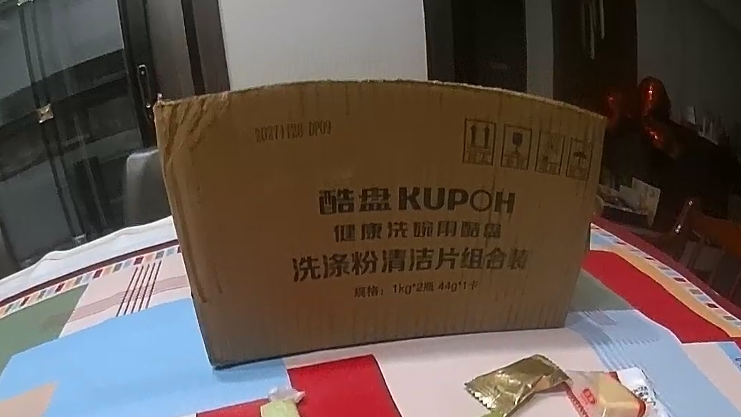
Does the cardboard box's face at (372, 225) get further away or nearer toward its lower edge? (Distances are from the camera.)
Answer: further away
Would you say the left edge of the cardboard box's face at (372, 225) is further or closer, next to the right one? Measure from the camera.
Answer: closer
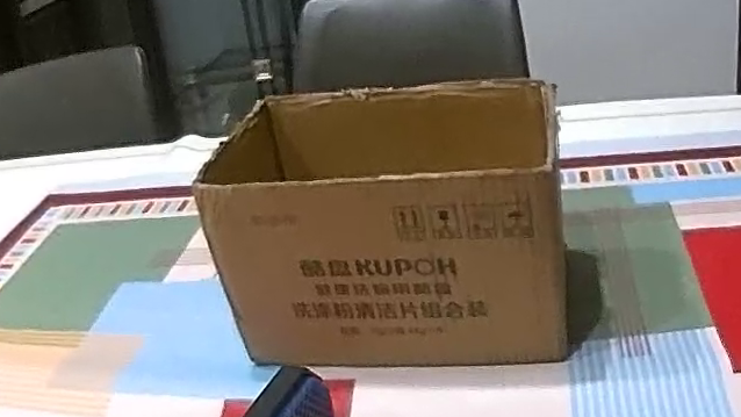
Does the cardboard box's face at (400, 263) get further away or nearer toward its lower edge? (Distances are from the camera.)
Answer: further away
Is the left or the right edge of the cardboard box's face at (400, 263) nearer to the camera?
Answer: right
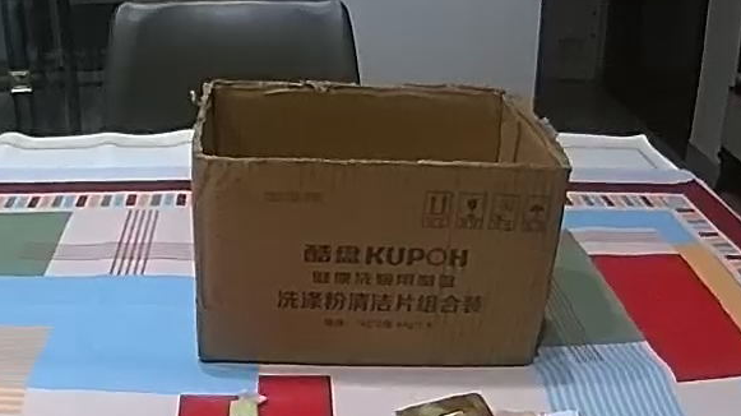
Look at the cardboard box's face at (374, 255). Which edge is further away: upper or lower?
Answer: lower
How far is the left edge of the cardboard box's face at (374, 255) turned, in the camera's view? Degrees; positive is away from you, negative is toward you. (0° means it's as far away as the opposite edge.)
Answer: -6
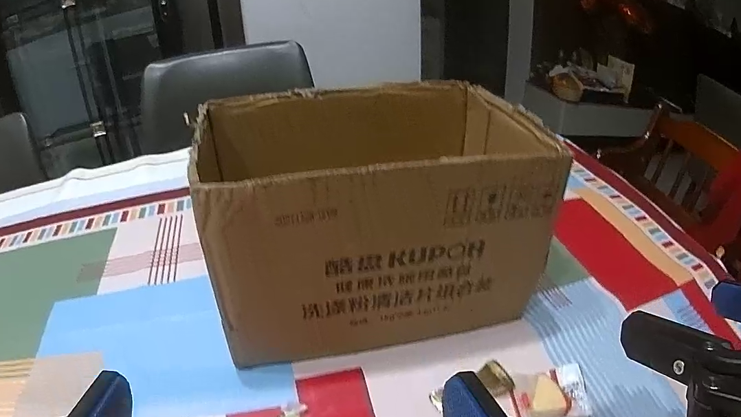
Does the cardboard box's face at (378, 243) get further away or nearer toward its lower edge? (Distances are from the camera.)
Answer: further away
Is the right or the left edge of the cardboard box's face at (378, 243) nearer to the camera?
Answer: left
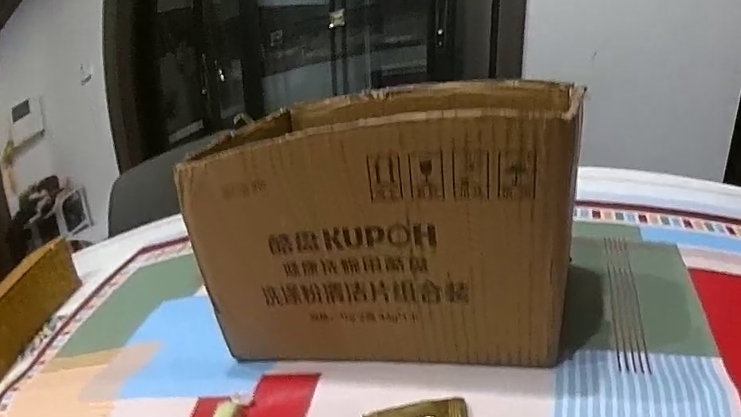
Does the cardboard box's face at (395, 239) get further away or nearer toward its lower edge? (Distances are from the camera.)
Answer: further away
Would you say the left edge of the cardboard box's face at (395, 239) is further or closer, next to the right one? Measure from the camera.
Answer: further
